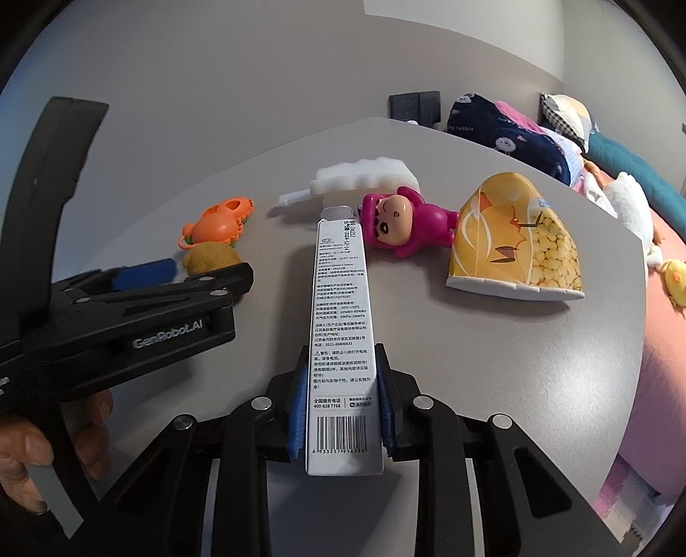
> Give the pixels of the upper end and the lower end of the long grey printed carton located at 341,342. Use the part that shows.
337,207 and 346,476
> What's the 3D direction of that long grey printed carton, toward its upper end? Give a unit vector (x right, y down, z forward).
[-0.03, -0.74, 0.67]
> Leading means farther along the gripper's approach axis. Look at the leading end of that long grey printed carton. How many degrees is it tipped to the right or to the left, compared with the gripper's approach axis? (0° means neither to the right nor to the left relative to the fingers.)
2 degrees to the left
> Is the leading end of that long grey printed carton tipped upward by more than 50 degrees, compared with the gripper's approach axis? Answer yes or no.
no
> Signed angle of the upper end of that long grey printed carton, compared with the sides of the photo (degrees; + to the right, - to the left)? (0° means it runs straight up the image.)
-2
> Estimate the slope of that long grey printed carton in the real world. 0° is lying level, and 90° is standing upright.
0 degrees
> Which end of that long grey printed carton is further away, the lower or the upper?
the upper end
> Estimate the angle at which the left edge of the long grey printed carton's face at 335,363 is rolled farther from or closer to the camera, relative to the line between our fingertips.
5 degrees farther from the camera
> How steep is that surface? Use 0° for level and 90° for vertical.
1 degree
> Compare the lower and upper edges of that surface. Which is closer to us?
the lower edge
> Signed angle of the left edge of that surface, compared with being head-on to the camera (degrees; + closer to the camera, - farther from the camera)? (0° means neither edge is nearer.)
-7
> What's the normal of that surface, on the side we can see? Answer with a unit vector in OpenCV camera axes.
[-0.09, -0.67, -0.74]
